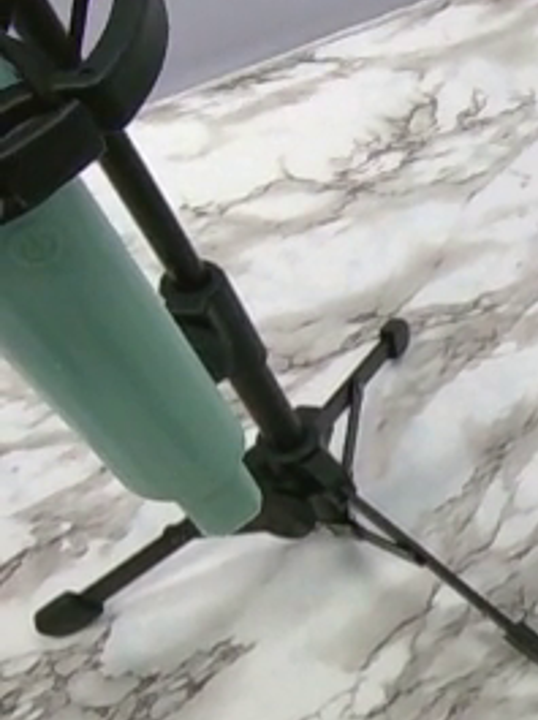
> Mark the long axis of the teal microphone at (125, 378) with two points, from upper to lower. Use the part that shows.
(2, 201) and (231, 532)
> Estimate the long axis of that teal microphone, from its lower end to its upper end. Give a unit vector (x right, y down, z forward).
x=-0.24, y=-0.60, z=-0.76
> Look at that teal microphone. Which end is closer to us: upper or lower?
Upper
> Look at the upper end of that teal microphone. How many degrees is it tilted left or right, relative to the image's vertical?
Left by 35 deg
